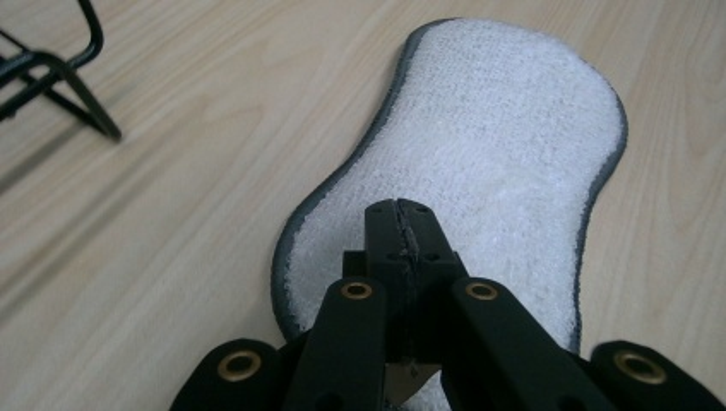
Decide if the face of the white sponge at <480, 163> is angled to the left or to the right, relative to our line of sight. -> Right.
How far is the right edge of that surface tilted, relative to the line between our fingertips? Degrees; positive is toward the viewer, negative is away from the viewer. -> -6
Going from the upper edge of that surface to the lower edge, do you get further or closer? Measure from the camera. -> Closer.
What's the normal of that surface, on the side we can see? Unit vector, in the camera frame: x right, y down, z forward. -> x=0.11, y=-0.37, z=-0.92
